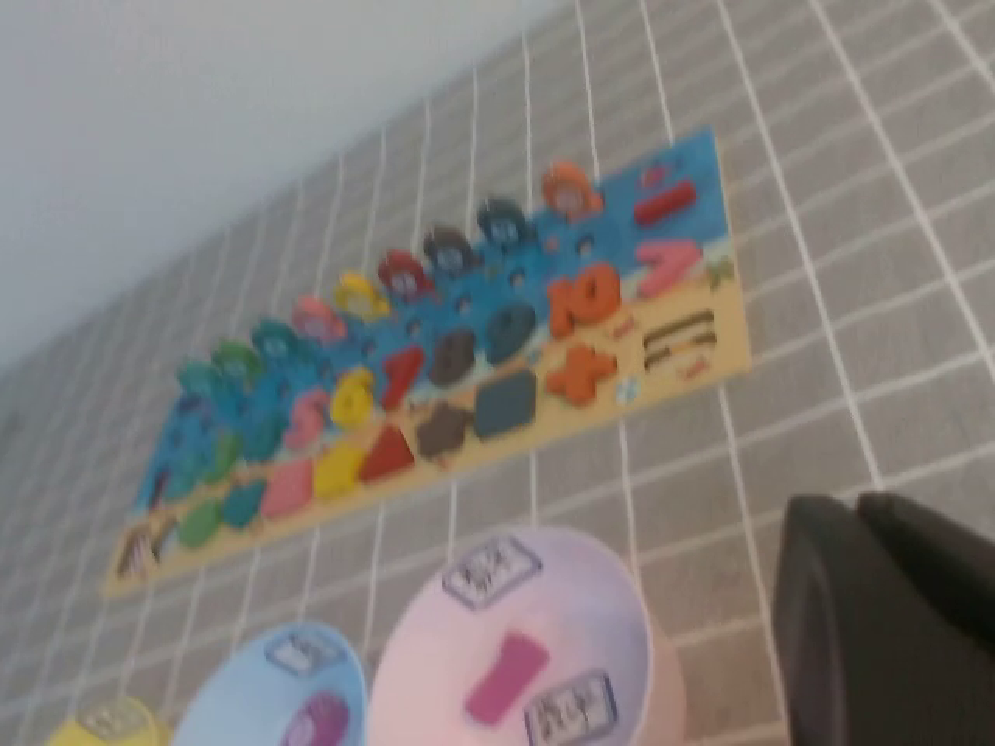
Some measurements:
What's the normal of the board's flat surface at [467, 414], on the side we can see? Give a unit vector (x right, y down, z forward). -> [-0.59, -0.55, -0.59]
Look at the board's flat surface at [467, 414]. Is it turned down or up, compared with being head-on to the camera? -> up
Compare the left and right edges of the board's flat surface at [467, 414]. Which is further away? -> left
